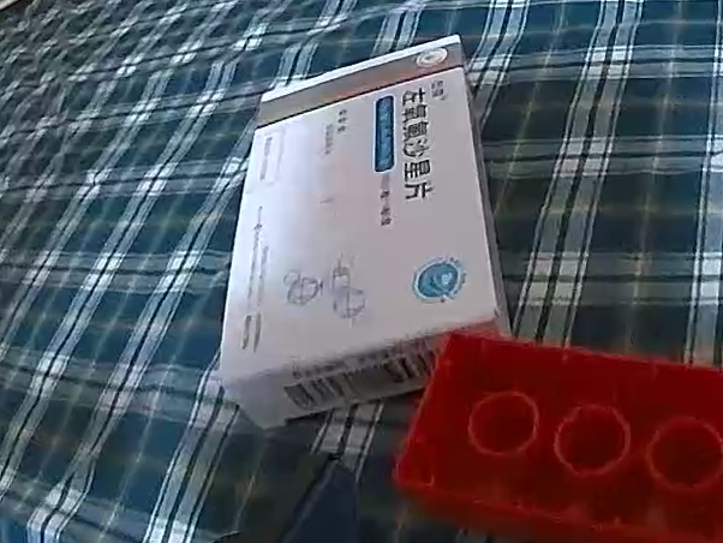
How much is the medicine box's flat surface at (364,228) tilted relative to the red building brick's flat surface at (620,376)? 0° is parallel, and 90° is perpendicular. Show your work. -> Normal (right, down, forward): x=-0.38, y=-0.59, z=-0.71
Other normal: x=-0.45, y=-0.47, z=-0.76
Result: 9 deg.
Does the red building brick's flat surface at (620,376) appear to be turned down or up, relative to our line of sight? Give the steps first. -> Normal (right, down, forward): x=-0.45, y=-0.47, z=-0.76
Result: Up.
